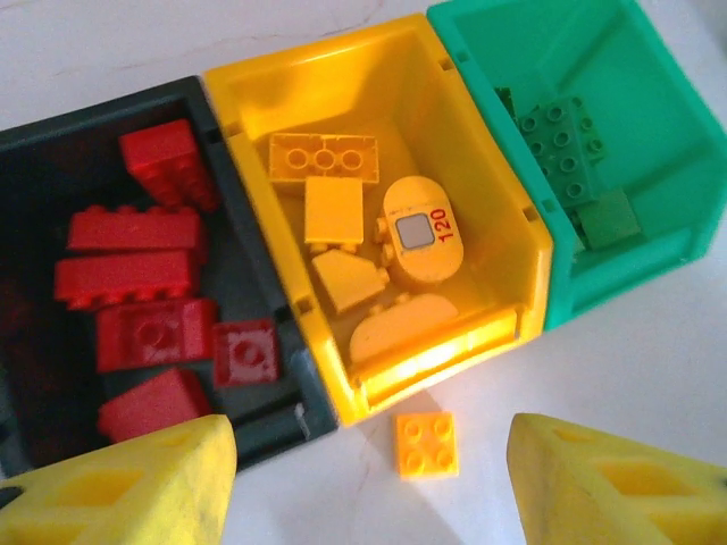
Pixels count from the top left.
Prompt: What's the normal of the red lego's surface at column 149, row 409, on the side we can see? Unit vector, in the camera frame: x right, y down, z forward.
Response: (0.11, -0.28, -0.95)

